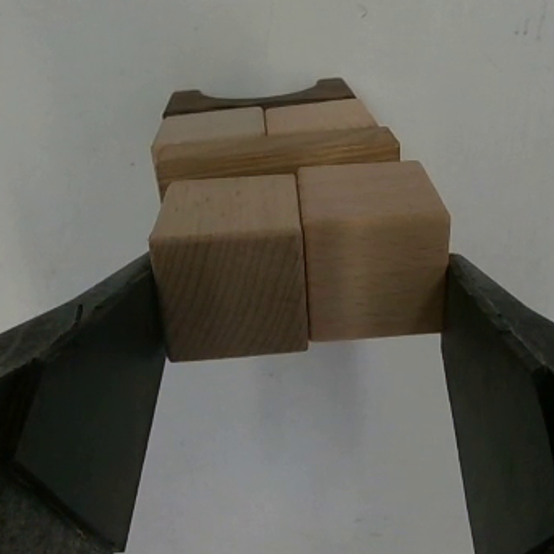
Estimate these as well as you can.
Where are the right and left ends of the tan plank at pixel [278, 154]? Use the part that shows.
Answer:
[398, 140] and [155, 168]
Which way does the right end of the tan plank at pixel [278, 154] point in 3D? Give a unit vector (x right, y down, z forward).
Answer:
(0.99, -0.12, -0.03)
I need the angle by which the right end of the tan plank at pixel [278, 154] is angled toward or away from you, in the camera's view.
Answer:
0 degrees
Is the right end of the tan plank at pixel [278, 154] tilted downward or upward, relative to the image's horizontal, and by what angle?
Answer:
up by 6 degrees
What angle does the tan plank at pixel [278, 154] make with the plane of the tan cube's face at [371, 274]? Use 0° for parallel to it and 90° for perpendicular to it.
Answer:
2 degrees
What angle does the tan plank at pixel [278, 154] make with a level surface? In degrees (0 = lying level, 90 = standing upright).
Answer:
1 degree
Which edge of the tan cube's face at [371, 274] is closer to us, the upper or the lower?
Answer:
upper
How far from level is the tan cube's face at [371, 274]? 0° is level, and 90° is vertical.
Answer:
3 degrees
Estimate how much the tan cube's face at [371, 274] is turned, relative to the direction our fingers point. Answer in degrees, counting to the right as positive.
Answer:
6
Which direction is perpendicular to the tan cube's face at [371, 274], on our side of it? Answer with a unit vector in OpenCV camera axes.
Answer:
(0.01, 0.51, -0.86)
